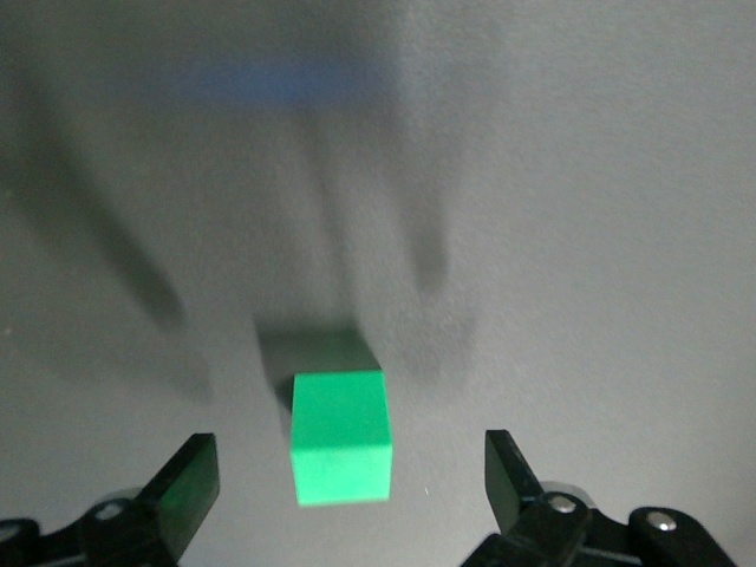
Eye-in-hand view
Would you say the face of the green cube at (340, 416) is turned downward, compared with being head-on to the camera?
no
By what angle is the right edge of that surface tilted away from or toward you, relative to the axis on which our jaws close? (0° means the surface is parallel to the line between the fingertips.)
3 degrees away
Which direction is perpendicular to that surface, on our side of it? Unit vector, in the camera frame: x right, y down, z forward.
x=0.04, y=-0.76, z=-0.64
